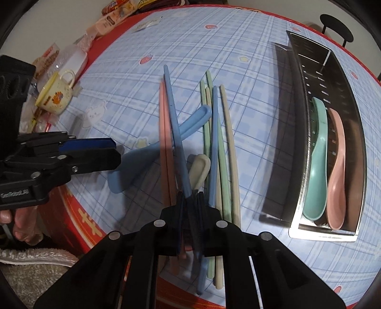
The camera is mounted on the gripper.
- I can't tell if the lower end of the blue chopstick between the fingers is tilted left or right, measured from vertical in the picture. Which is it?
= right
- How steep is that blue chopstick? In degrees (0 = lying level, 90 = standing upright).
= 3°
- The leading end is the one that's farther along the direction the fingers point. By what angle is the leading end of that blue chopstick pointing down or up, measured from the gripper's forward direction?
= up by 54°
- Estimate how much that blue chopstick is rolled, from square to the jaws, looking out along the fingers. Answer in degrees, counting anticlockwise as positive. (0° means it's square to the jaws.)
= 13
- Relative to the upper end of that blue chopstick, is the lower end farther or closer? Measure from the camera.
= closer
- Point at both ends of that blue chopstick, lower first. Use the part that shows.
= column 188, row 197 and column 165, row 64
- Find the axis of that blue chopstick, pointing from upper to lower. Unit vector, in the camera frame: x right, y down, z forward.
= (0.19, 0.91, -0.37)
